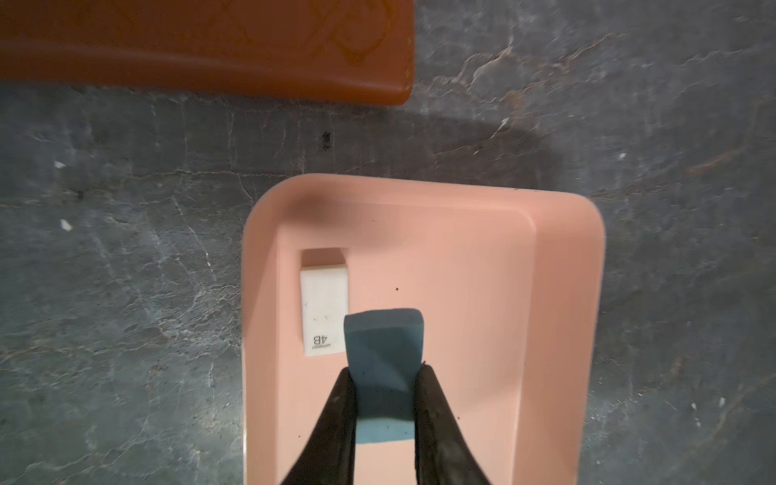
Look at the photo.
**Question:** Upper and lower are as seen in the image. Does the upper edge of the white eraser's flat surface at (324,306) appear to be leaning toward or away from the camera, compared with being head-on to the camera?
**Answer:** toward

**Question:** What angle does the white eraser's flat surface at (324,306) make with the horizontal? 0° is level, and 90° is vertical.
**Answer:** 0 degrees

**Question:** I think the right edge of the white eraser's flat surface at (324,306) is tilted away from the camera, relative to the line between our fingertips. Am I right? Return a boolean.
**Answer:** true

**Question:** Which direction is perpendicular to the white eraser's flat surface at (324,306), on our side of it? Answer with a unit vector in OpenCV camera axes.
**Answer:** x=0.28, y=0.13, z=-0.95

